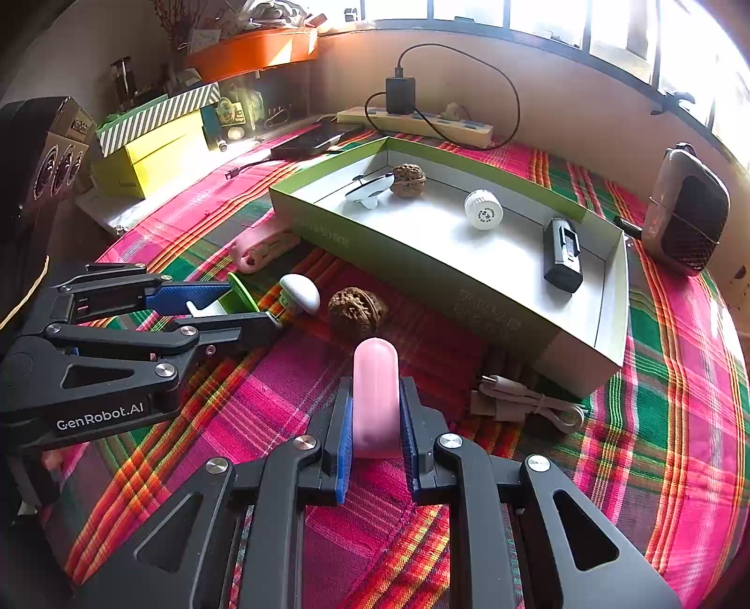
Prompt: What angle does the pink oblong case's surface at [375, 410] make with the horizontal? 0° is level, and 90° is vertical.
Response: 16 degrees

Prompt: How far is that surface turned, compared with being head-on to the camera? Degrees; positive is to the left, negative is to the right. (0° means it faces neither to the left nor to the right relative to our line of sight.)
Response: 5

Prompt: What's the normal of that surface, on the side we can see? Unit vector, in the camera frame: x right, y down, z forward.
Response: x=-0.10, y=-0.42, z=-0.90

